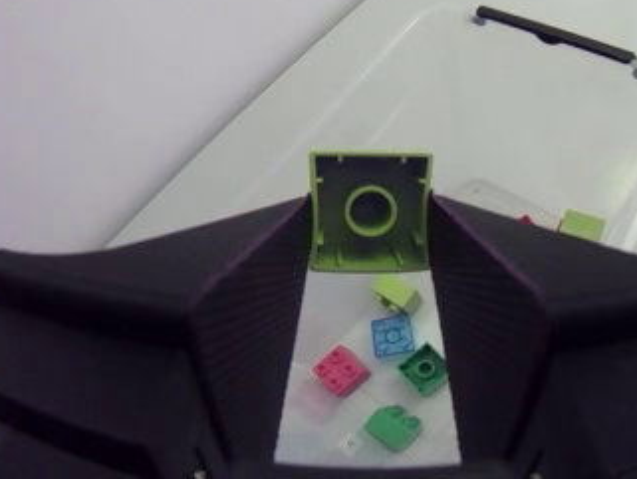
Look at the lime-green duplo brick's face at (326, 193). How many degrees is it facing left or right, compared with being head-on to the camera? left by 5°
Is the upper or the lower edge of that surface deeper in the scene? the lower edge
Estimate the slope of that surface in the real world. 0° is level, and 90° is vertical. 46°
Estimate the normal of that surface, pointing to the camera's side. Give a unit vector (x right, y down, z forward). (-0.10, 0.32, -0.94)
